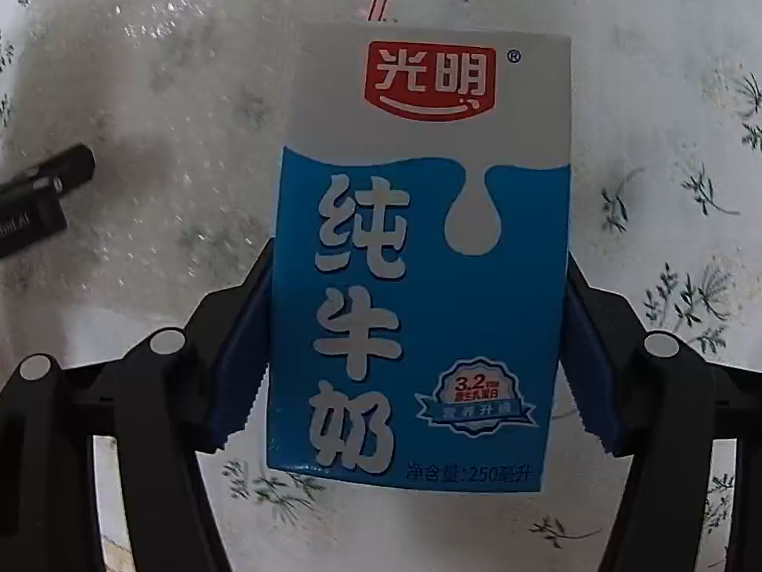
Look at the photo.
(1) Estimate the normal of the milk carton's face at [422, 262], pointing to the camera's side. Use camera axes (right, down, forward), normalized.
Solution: (-0.11, 0.09, -0.99)
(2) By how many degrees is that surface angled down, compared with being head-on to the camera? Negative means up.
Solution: 2
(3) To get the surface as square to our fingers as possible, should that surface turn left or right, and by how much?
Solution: Turn it 3 deg right.
